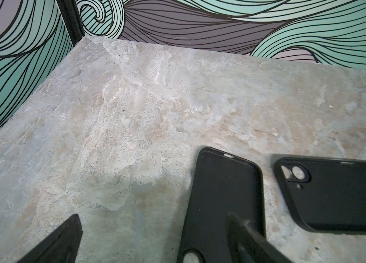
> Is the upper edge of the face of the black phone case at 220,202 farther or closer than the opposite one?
farther
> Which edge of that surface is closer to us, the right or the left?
left
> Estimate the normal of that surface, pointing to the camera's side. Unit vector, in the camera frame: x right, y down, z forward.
(0.20, -0.59, -0.78)
